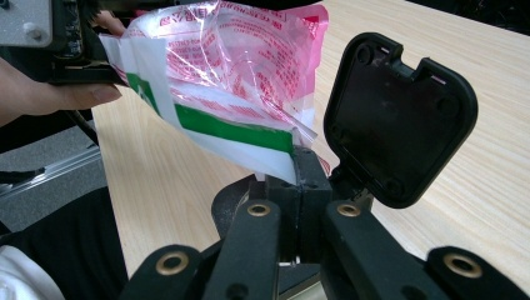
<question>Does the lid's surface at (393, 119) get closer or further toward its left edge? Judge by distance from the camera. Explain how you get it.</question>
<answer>Normal (right, down, forward): (-0.90, 0.23, -0.37)
Result: further</answer>
